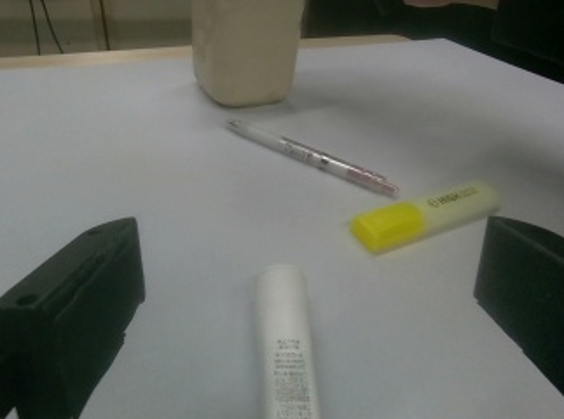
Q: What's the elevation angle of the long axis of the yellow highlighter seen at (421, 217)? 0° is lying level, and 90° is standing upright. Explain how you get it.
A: Ends: right (498, 193); left (354, 238)
Axis, left to right (right, down, forward): x=0.87, y=-0.22, z=0.44
Up: x=0.13, y=-0.76, z=-0.63
Result: 0°.
